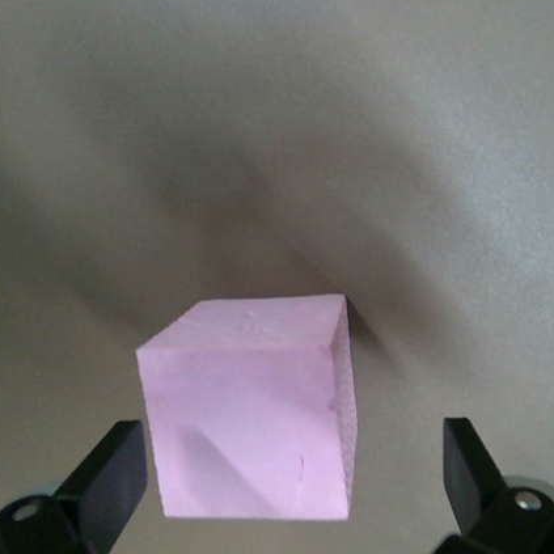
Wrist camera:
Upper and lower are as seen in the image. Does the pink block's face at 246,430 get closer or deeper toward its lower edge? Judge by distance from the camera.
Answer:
deeper
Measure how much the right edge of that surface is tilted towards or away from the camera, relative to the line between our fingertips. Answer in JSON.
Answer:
{"direction": "towards", "degrees": 7}
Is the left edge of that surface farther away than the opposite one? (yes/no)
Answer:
yes
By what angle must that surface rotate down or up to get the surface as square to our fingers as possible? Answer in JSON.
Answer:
{"turn": "up", "degrees": 2}
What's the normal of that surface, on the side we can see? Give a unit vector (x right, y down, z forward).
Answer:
(-0.21, 0.22, -0.95)
